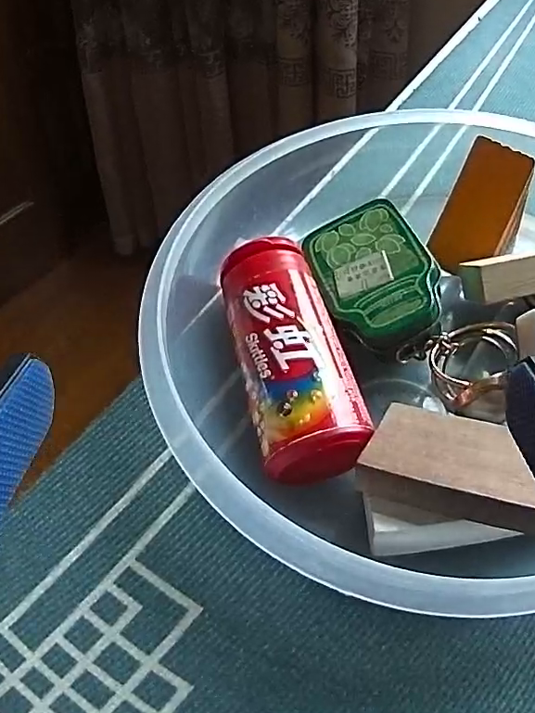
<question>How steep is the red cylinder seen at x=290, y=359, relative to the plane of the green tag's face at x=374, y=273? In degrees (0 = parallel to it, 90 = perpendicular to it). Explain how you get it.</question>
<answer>Ends: upper x=256, y=239; lower x=326, y=478
Axis, lower to upper (right, down, forward): (-0.20, -0.79, 0.58)
Other normal: (-0.41, -0.53, -0.74)
Result: 4°</answer>
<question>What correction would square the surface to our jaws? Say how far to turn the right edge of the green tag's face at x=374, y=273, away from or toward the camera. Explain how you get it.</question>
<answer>Normal (right, down, forward): (-0.41, -0.53, -0.74)
Line between the fingertips: (1.00, 0.00, 0.00)
Result: turn it away from the camera by 24°</answer>
